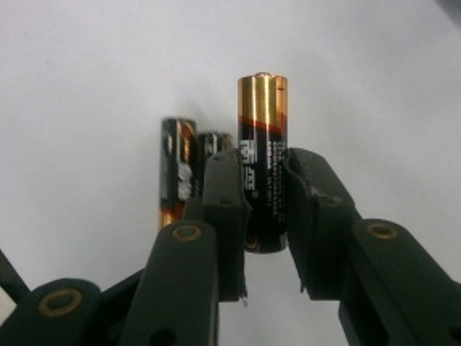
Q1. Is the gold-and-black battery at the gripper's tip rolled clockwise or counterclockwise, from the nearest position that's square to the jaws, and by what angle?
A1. Counterclockwise by 4°

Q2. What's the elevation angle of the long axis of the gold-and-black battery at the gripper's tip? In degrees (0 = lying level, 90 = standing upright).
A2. 16°

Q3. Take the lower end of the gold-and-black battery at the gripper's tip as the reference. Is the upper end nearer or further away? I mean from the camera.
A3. Nearer

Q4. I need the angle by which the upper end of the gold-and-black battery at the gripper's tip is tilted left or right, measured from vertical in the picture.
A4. Left by 2°

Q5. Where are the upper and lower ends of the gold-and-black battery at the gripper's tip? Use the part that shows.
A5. (262, 73) and (269, 251)

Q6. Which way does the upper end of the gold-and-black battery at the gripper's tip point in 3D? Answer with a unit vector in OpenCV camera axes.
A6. (-0.07, -0.97, -0.22)

